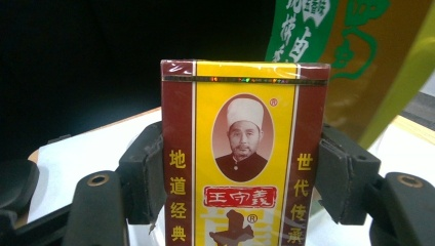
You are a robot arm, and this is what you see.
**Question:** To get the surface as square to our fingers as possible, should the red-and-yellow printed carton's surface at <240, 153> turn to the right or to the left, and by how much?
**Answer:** 0°

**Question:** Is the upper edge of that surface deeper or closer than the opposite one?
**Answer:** closer

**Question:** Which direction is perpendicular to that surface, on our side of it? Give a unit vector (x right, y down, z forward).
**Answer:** [0.01, 0.21, -0.98]

